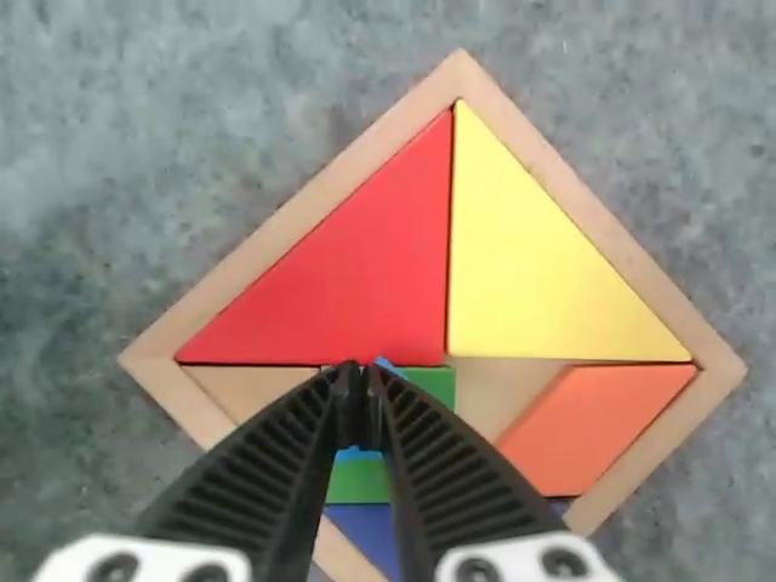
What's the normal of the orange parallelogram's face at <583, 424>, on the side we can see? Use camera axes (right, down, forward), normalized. x=0.02, y=0.03, z=-1.00
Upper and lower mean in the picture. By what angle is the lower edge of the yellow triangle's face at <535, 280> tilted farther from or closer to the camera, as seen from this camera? 0°.
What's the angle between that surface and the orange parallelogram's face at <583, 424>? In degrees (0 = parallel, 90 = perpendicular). 4°.
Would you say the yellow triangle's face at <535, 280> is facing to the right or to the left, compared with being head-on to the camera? Right.
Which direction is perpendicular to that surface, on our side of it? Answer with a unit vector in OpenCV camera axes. x=0.09, y=0.02, z=-1.00
